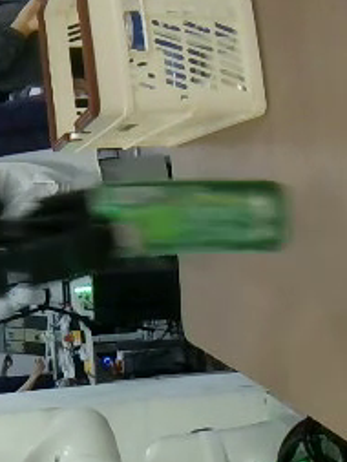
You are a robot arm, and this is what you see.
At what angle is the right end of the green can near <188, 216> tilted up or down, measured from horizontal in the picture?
up by 4°
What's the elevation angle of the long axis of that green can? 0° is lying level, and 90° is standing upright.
86°
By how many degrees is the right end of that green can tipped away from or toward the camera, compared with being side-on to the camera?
away by 22°
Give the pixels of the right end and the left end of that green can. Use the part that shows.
<284, 212> and <92, 224>
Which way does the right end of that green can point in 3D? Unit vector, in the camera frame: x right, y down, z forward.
[0.94, -0.08, 0.34]
